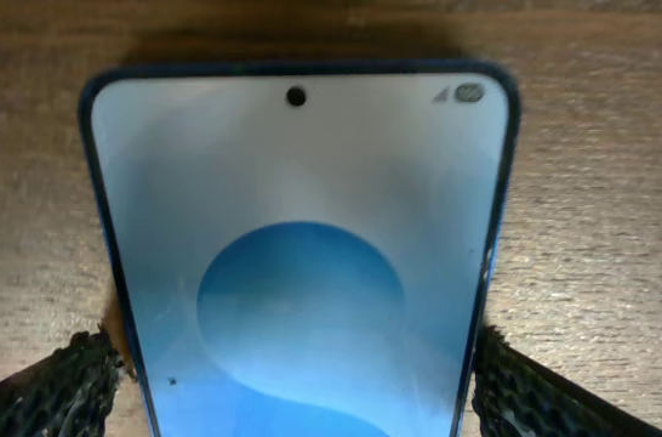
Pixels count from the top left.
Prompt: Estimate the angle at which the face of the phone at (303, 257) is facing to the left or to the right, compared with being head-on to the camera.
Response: 0°

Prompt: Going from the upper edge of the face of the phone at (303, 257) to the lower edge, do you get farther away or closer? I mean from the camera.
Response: Farther away

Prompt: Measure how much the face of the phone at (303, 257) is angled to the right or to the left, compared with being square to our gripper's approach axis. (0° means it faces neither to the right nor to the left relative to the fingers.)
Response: 0°

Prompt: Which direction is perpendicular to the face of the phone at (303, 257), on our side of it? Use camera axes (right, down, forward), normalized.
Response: [0.06, 0.38, -0.92]

